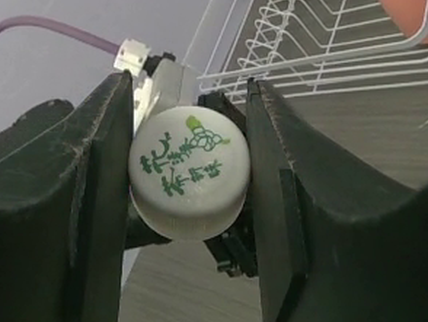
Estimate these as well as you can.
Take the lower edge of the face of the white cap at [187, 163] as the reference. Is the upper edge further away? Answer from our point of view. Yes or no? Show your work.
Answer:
Normal (right, down, forward): (0.08, -0.49, -0.87)
Result: yes
